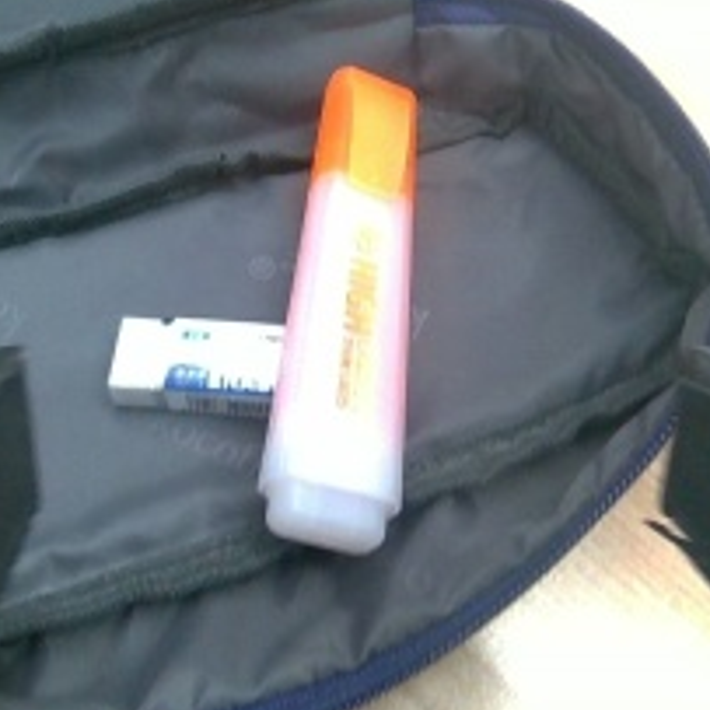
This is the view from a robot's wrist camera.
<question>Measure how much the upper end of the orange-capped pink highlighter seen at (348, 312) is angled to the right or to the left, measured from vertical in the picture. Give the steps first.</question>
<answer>Ends: upper (374, 70); lower (323, 549)
Result: Right by 6°.</answer>
